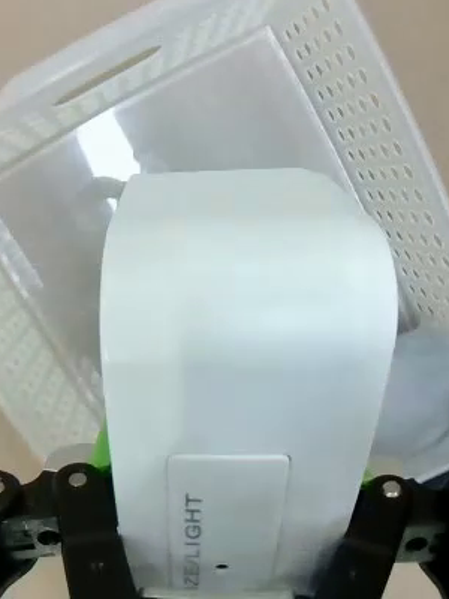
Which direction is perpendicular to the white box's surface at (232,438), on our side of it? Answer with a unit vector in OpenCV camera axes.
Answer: x=0.08, y=0.41, z=-0.91
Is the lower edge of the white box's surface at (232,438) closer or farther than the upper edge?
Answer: farther
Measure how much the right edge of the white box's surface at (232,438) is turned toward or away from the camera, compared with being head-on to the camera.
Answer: away from the camera by 7°
